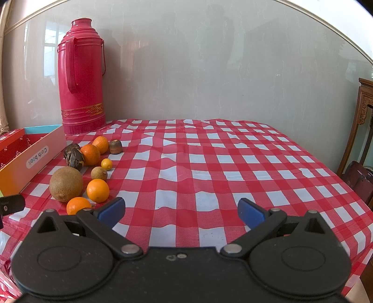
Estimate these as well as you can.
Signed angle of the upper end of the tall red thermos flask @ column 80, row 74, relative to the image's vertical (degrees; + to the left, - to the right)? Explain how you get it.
Ends: upper column 82, row 18; lower column 85, row 132
Result: 2
